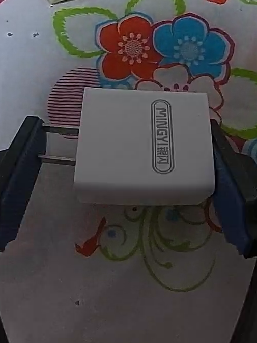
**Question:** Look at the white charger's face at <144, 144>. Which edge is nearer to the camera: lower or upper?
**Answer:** lower

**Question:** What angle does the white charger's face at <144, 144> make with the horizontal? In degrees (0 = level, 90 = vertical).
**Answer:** 9°

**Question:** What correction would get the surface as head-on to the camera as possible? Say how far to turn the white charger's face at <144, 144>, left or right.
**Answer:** turn it 6° left

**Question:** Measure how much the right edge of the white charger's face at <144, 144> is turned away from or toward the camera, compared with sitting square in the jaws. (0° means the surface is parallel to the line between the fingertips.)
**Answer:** 0°

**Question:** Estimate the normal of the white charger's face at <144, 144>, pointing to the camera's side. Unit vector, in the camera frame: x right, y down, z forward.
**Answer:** (0.05, -0.24, -0.97)

